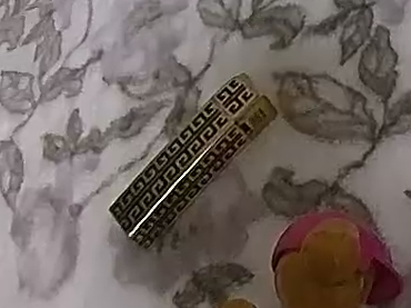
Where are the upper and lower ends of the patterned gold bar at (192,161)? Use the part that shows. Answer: (262,90) and (125,234)
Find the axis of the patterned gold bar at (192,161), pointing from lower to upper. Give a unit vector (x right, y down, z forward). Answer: [0.71, -0.71, -0.05]
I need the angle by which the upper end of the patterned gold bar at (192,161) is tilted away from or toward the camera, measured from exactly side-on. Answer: 4° toward the camera
